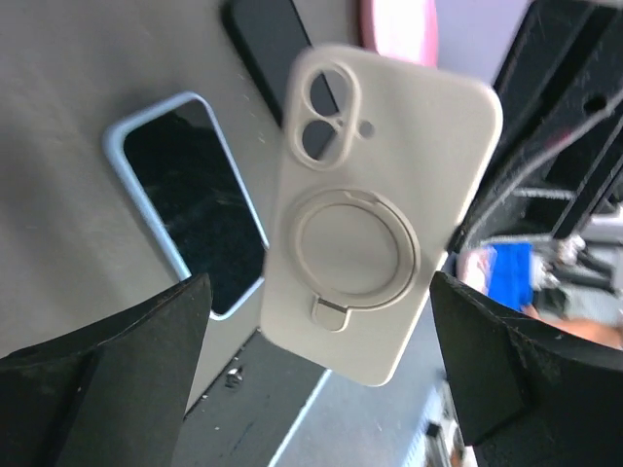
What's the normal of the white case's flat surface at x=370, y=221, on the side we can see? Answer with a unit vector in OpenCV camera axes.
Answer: [-0.35, 0.41, -0.84]
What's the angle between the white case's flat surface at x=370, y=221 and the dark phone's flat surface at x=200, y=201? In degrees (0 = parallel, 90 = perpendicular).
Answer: 75°
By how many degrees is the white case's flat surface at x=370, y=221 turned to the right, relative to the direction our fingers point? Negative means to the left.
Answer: -20
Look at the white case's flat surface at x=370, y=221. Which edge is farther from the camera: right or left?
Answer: the left edge
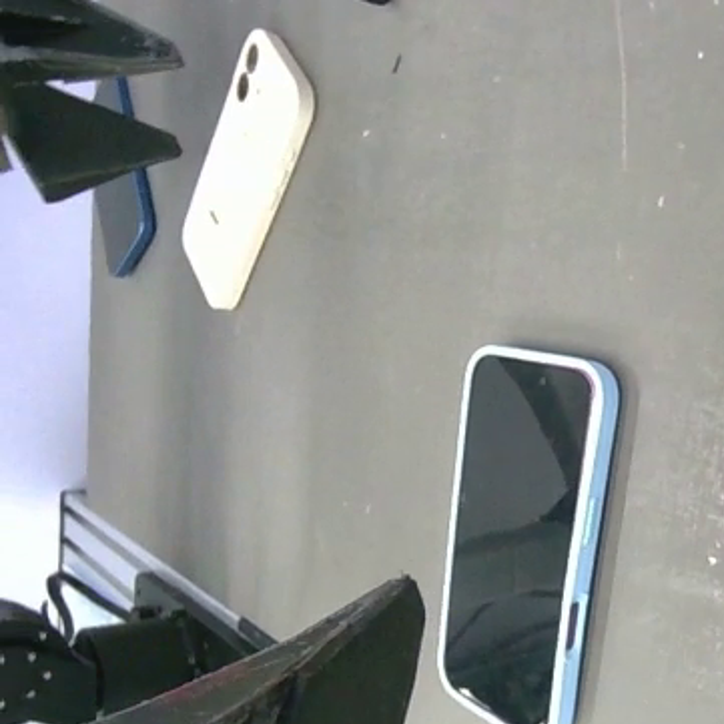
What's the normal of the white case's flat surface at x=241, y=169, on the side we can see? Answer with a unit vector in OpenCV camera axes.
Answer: [-0.84, -0.05, -0.55]
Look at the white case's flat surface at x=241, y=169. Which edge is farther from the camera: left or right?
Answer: the left edge
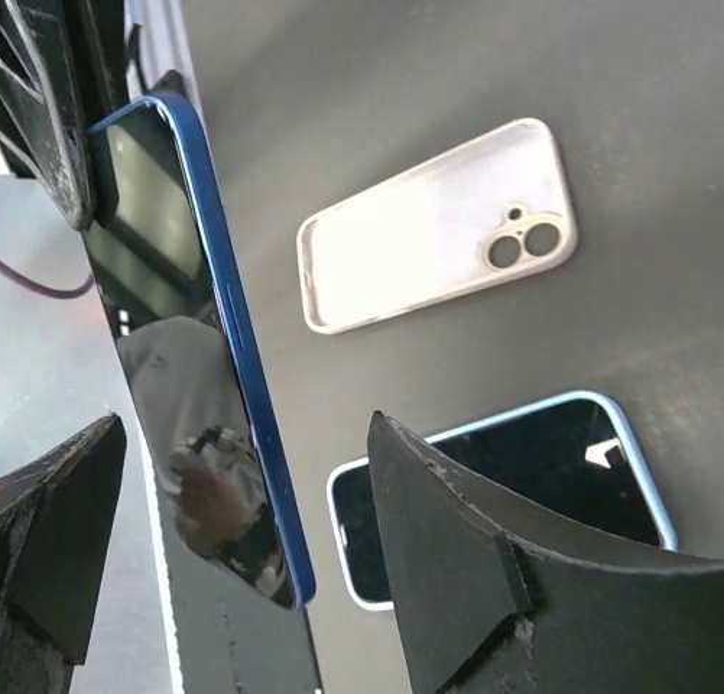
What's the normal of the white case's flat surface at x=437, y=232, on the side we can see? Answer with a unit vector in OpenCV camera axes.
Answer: [-0.54, -0.13, -0.83]
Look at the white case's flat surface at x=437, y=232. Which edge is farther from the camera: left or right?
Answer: the left edge
